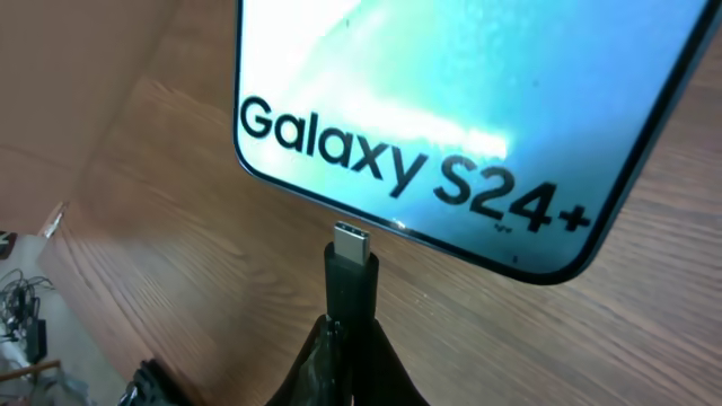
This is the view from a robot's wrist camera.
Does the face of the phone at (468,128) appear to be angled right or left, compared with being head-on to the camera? left
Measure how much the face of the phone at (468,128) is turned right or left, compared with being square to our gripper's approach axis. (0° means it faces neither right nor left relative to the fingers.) 25° left
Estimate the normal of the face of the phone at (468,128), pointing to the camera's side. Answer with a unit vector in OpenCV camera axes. x=-0.41, y=0.25, z=-0.88
